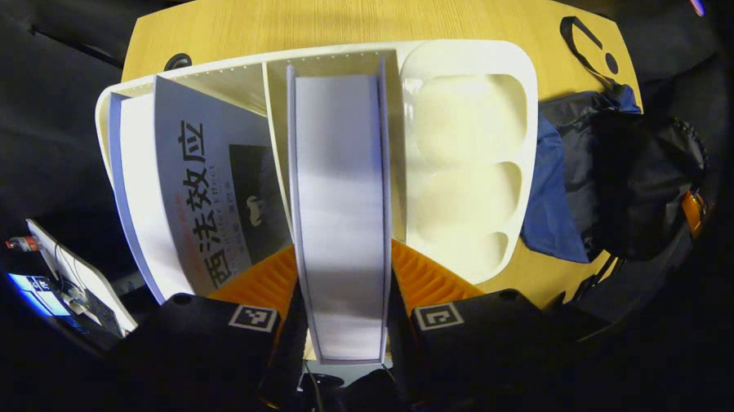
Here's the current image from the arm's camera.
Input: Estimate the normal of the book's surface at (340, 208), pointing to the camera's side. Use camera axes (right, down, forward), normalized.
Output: [0.07, 0.24, -0.97]
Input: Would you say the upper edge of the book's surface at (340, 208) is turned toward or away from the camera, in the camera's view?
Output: toward
